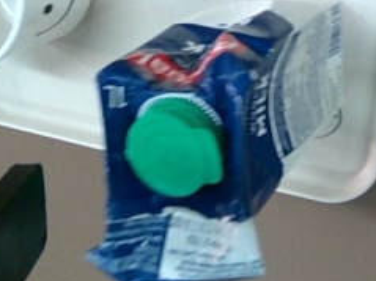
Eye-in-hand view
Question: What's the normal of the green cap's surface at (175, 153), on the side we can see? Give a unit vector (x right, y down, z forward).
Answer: [-0.41, 0.37, -0.83]

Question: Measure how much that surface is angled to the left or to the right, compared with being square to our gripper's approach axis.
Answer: 18 degrees to the left

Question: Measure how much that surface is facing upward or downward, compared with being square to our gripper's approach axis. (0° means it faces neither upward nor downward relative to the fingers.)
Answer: 0 degrees

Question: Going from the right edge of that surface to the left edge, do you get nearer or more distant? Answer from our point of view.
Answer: More distant

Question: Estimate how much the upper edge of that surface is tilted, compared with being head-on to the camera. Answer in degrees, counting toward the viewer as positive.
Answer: 25

